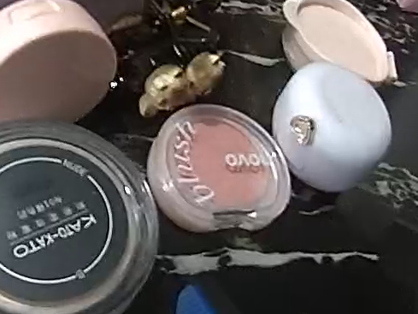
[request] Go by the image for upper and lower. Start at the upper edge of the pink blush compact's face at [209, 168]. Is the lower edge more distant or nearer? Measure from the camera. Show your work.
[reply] Normal (right, down, forward): [0.40, -0.50, -0.77]
Result: nearer
